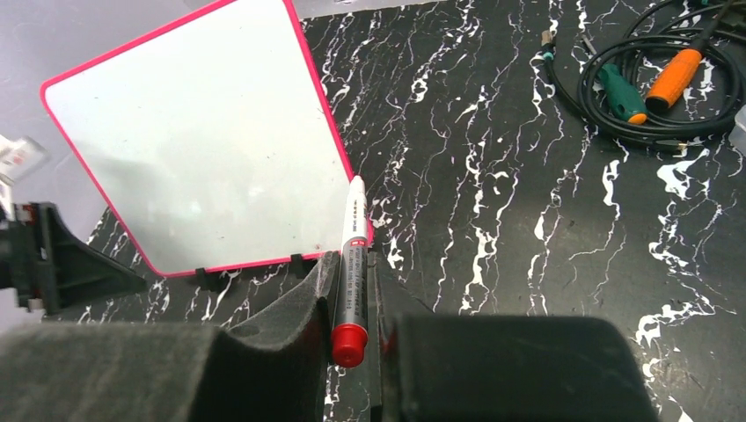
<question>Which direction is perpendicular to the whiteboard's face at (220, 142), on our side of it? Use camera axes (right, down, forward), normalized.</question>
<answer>(-0.24, 0.47, -0.85)</answer>
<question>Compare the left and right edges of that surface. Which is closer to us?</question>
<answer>Right</answer>
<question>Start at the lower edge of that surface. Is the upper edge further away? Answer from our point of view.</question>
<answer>No</answer>
